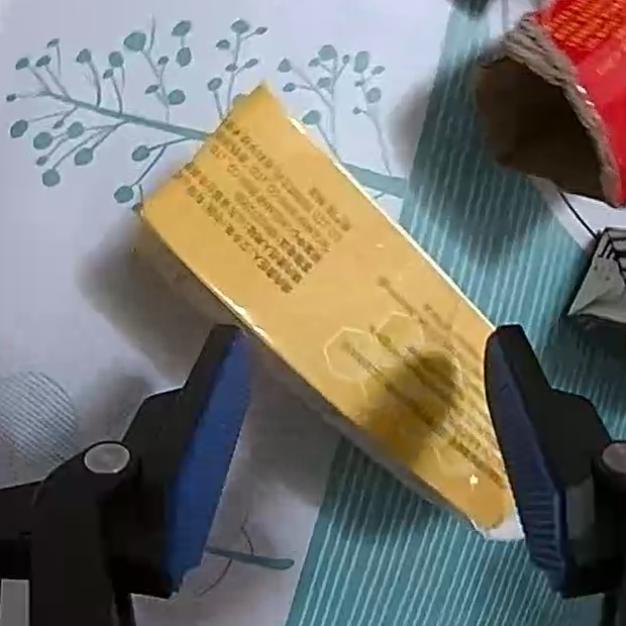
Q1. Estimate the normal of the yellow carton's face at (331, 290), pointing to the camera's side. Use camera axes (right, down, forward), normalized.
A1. (0.19, 0.06, -0.98)

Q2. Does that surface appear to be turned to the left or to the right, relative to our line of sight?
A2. right

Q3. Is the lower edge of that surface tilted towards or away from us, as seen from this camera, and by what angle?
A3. 1 degree away

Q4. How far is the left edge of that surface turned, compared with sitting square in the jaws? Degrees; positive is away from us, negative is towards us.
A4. -16

